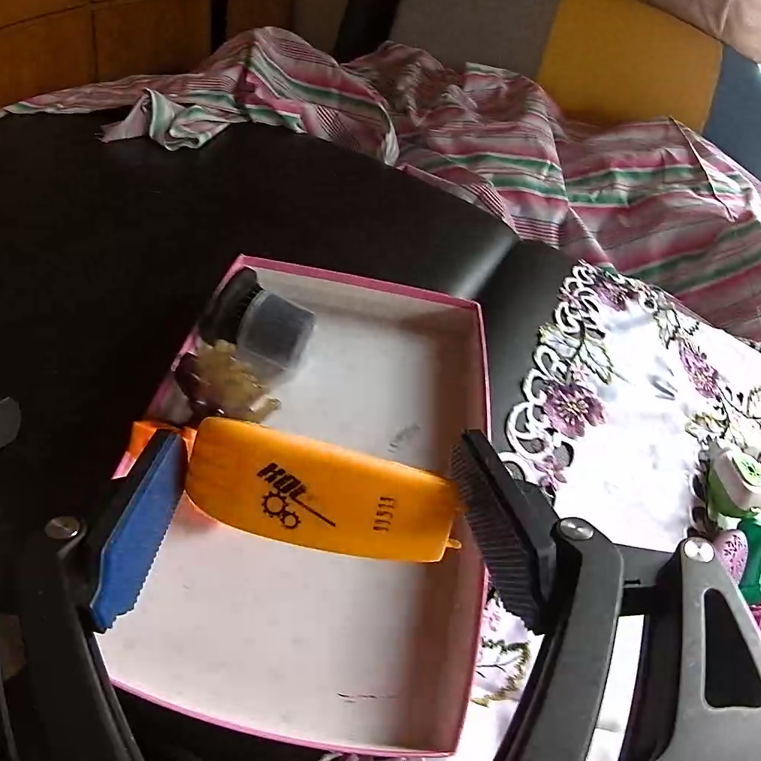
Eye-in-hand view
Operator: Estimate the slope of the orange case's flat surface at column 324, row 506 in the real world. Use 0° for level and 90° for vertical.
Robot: 33°
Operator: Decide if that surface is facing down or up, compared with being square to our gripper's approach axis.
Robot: Up
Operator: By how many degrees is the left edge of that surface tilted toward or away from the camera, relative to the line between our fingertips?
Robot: Away by 1°
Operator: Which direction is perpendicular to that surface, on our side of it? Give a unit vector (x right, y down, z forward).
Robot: [0.12, -0.08, -0.99]
